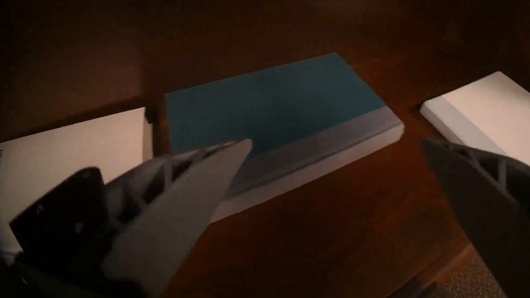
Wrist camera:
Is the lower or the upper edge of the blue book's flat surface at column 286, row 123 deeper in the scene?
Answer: the upper edge
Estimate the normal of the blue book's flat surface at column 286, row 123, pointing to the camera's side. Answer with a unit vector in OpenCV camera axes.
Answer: (-0.07, -0.56, -0.82)
